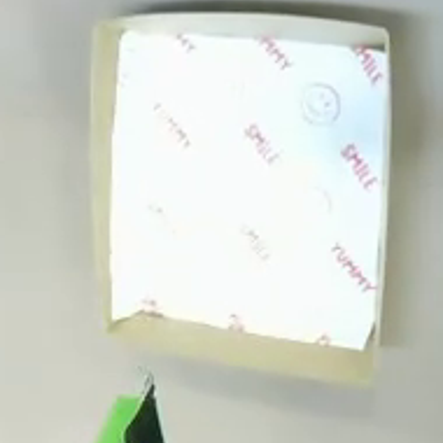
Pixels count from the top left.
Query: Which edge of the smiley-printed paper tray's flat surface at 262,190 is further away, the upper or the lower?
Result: The lower edge.
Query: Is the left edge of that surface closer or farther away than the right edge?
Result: Farther away.
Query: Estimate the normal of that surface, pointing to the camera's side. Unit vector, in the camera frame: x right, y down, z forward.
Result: (-0.45, 0.26, -0.85)
